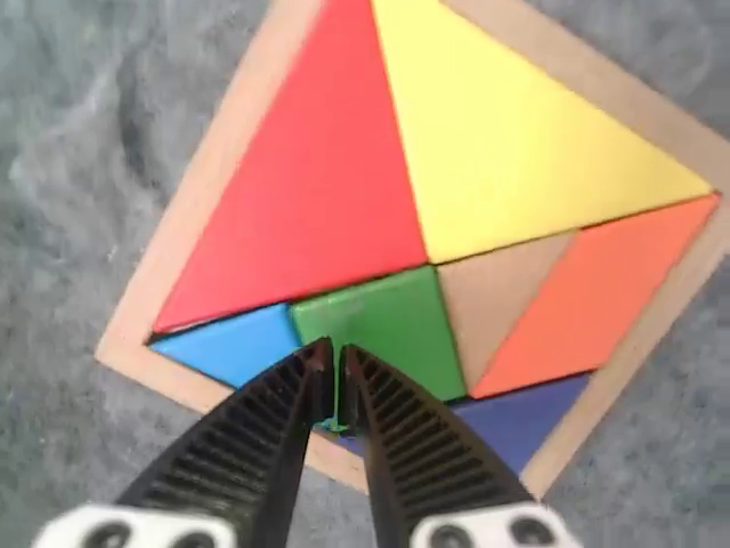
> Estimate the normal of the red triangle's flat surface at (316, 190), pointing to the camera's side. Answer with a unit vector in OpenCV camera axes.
[-0.03, 0.20, -0.98]
